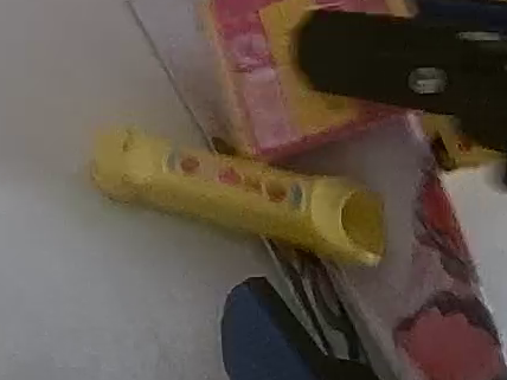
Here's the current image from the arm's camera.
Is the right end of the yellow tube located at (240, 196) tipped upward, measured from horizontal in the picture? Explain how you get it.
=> Ends: right (386, 237); left (92, 154)
Result: no
